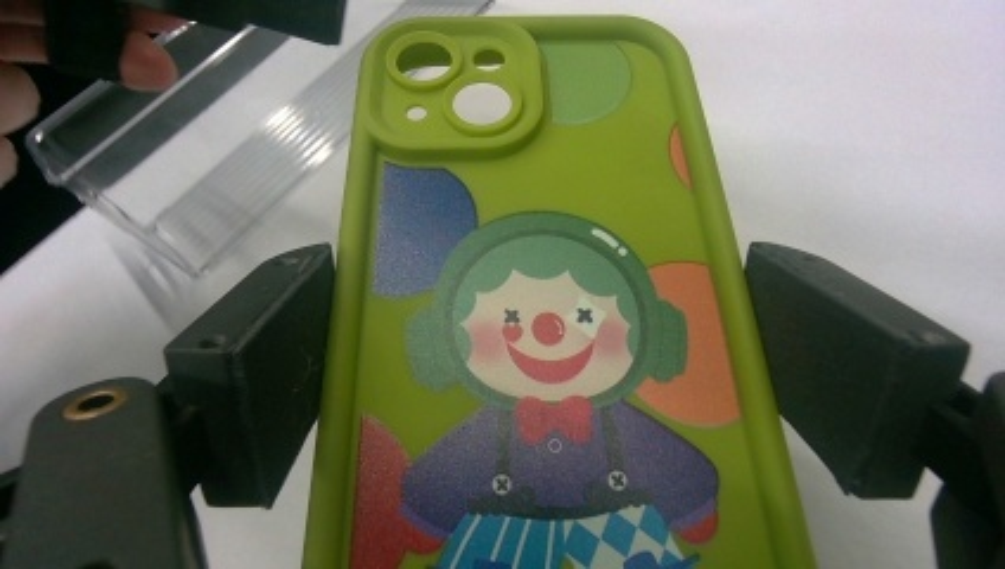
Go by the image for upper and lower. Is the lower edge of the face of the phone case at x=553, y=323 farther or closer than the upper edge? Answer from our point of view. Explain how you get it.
Normal (right, down, forward): (0.02, -0.42, -0.91)
Result: Closer.

